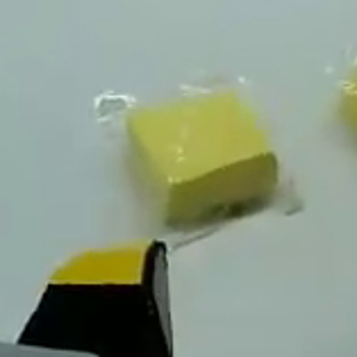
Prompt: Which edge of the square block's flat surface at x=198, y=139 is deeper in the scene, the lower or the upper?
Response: upper

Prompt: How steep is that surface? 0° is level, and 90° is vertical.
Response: 2°

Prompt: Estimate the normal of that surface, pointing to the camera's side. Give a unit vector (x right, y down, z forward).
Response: (0.02, -0.66, -0.75)

